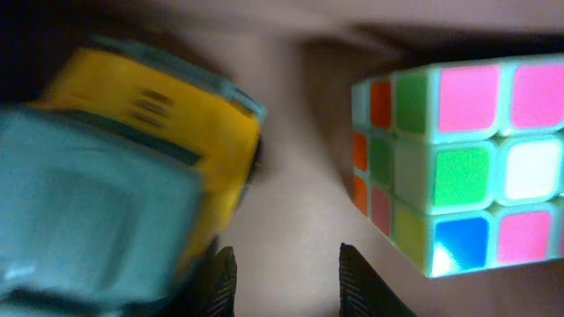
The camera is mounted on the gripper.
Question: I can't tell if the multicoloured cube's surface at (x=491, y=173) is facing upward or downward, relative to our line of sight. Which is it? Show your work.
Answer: Normal (right, down, forward): x=0.10, y=0.21, z=-0.97
Result: down

